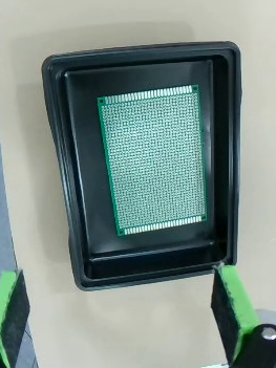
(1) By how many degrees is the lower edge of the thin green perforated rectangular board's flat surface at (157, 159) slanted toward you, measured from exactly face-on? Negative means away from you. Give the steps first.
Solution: Normal (right, down, forward): x=0.14, y=0.36, z=-0.92
Result: -18
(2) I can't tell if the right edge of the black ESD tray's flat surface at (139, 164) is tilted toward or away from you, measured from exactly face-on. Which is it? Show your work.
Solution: Normal (right, down, forward): x=0.14, y=0.37, z=-0.92
Result: away from me
